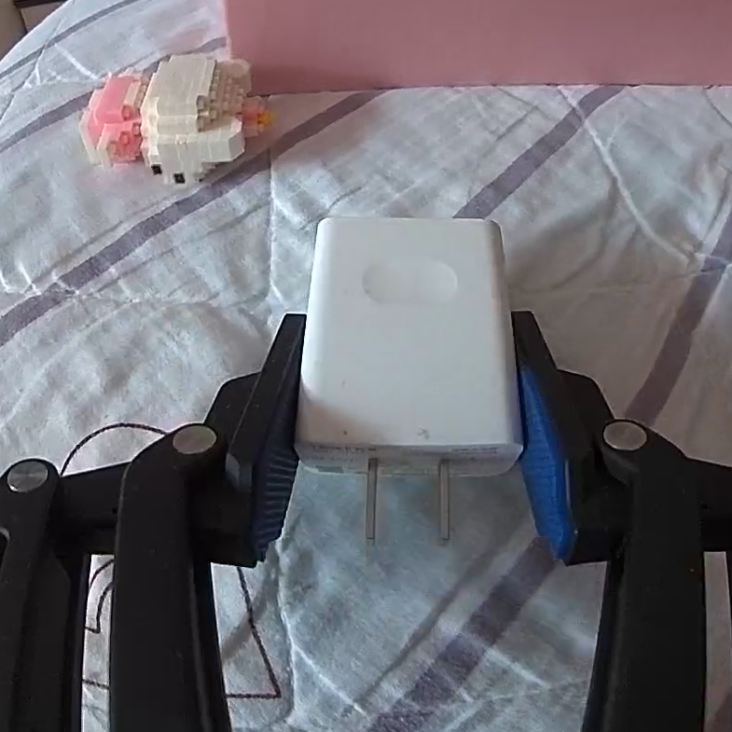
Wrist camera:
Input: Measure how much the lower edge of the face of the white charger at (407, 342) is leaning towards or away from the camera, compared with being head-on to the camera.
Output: Towards the camera by 25 deg
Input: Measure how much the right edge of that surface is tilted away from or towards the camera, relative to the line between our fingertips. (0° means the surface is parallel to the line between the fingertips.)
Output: Towards the camera by 1 deg
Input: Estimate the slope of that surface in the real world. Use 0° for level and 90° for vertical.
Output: 6 deg
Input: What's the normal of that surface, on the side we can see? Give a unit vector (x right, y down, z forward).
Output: x=-0.05, y=-0.39, z=-0.92
